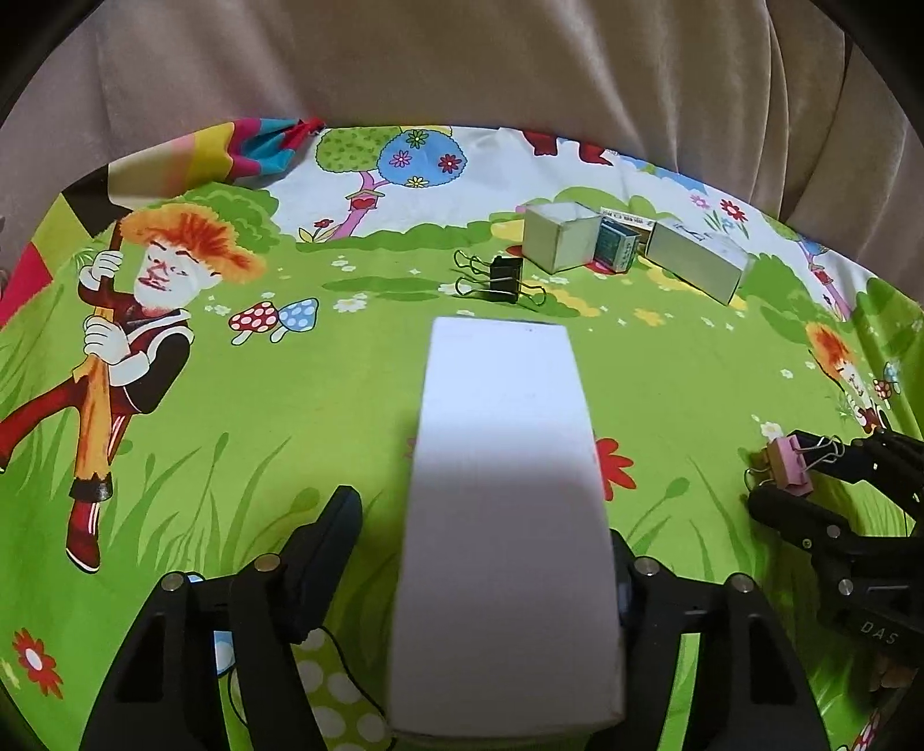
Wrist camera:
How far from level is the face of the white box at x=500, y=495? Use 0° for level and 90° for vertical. 3°
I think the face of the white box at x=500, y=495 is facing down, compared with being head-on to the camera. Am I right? no
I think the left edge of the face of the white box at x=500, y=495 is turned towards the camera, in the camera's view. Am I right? yes
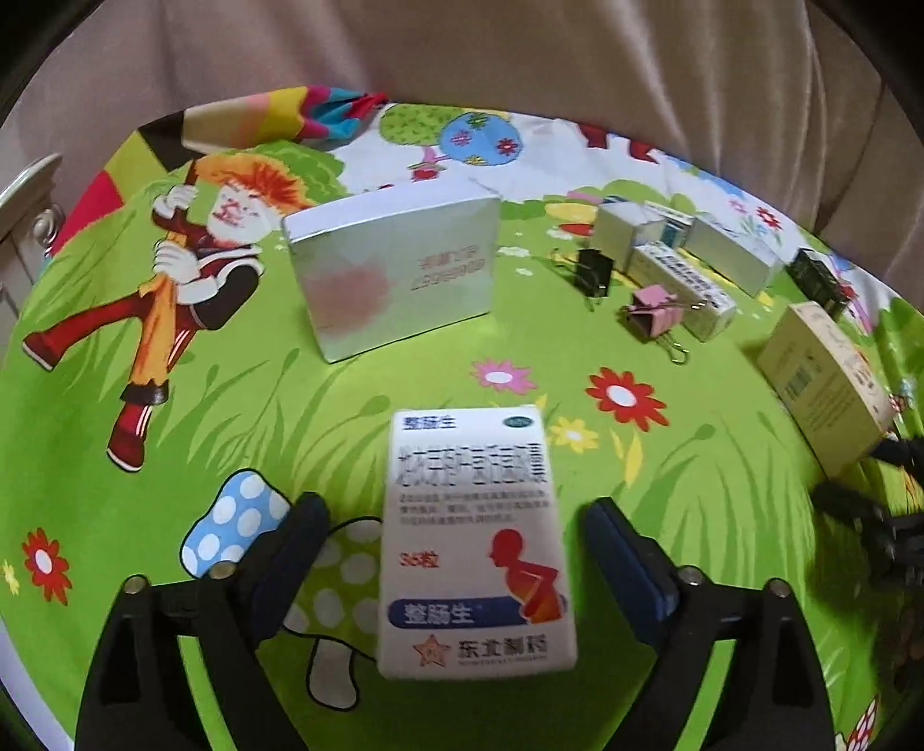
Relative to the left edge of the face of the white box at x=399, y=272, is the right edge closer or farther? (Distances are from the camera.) farther
